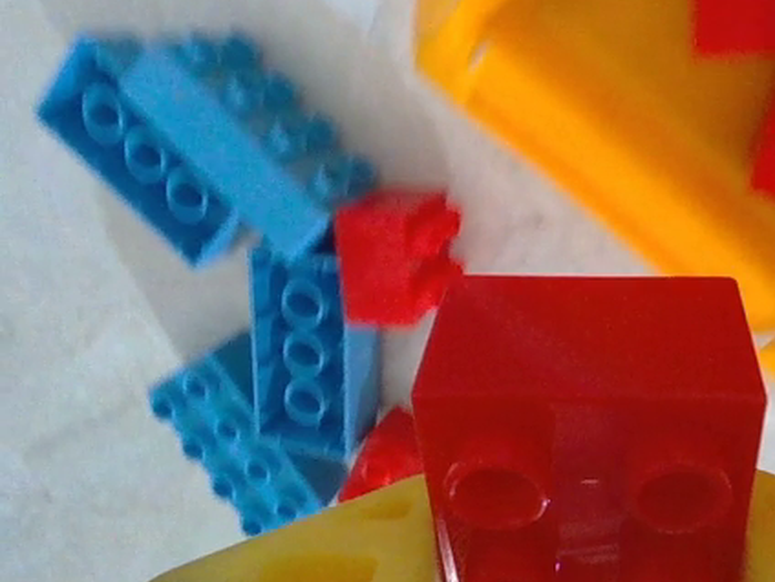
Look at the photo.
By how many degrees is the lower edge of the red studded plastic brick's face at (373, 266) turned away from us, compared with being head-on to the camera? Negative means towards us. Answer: 19
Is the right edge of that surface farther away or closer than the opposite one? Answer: closer
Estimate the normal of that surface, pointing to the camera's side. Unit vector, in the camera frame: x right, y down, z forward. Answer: x=-0.38, y=0.32, z=-0.87
